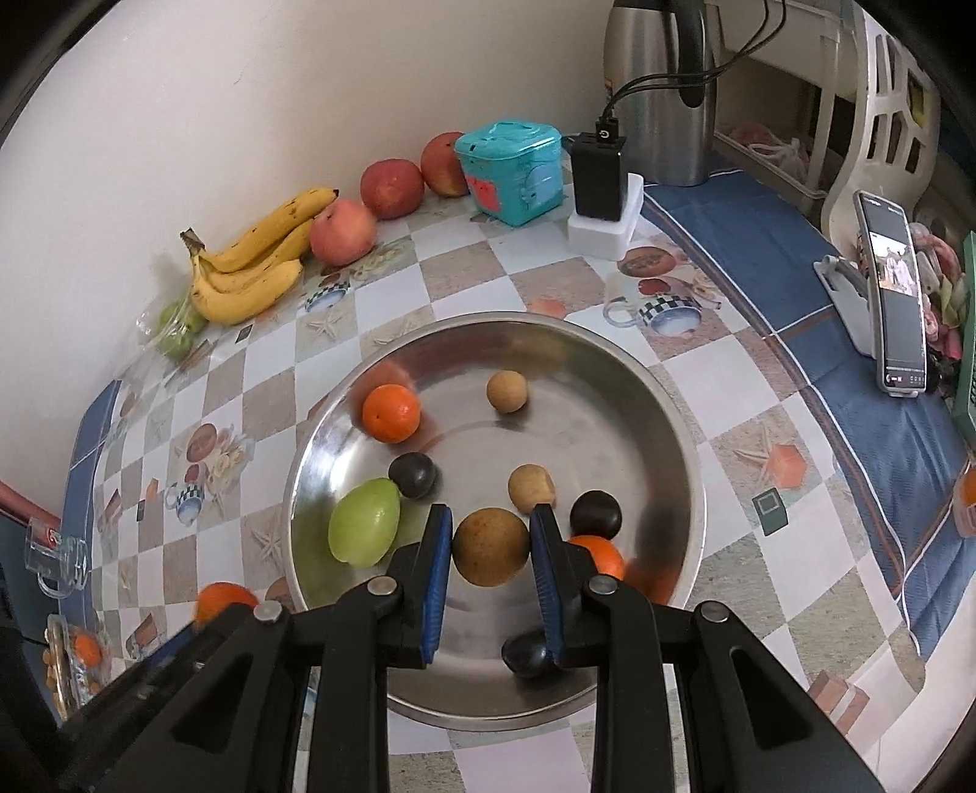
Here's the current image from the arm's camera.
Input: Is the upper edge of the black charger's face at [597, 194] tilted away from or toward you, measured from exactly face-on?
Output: Toward
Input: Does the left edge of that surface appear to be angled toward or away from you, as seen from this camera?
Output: Away
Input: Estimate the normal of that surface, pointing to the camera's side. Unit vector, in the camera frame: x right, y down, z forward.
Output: [-0.37, 0.85, -0.37]
